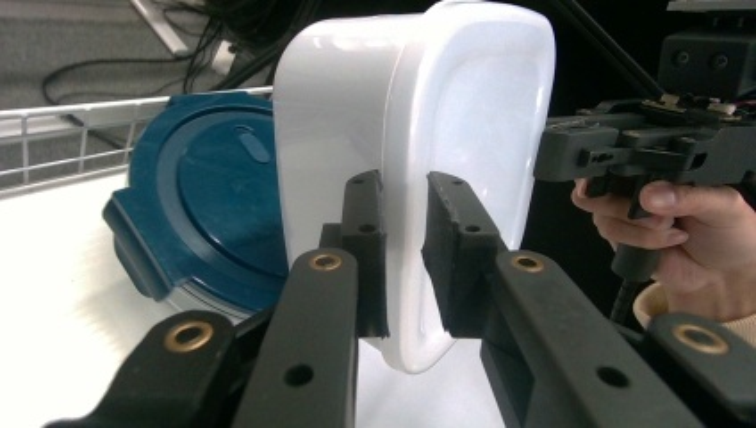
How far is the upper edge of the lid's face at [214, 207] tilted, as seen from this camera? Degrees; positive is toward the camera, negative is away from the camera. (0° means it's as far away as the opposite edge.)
-34
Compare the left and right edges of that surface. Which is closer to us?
Left.
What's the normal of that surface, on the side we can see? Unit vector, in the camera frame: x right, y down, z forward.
x=0.54, y=-0.53, z=-0.65
